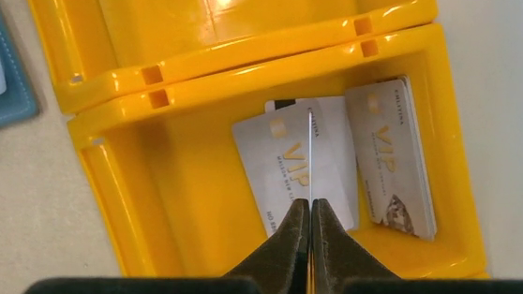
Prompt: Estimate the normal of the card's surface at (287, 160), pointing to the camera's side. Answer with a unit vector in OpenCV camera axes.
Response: (0.04, 0.08, -1.00)

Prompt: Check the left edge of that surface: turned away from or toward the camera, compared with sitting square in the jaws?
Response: toward the camera

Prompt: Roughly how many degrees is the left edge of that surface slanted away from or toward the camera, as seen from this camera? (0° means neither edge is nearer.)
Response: 6 degrees toward the camera

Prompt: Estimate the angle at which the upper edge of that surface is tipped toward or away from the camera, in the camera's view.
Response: 6 degrees toward the camera

